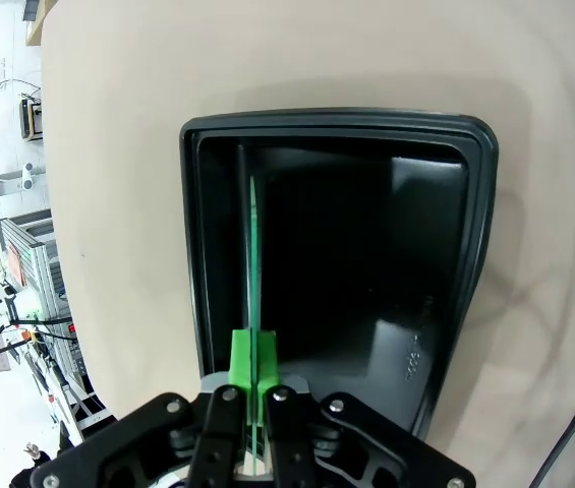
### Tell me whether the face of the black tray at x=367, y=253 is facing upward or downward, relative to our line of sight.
Down.

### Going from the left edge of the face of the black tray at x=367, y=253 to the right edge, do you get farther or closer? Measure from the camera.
Closer.

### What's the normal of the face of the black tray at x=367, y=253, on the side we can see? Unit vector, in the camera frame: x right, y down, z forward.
[-0.61, 0.22, -0.76]

